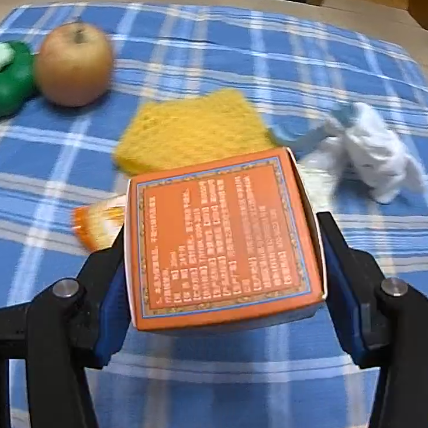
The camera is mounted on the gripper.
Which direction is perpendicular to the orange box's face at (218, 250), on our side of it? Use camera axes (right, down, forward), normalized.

(-0.25, -0.40, -0.88)

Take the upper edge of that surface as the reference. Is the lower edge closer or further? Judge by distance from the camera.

closer

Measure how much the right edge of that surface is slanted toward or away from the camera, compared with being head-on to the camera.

14 deg toward the camera

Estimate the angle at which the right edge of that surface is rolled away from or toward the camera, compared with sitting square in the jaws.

12 deg toward the camera

